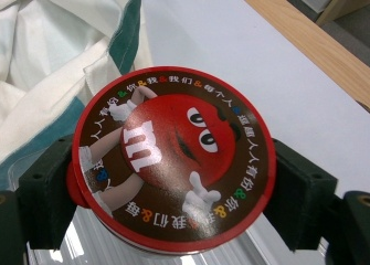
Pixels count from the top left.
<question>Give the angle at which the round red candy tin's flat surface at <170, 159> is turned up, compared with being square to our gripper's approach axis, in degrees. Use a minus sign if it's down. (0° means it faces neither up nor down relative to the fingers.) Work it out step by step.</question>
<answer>Normal (right, down, forward): [0.17, -0.43, -0.89]
Fingers: [-0.16, -0.30, 0.94]
Result: 43</answer>
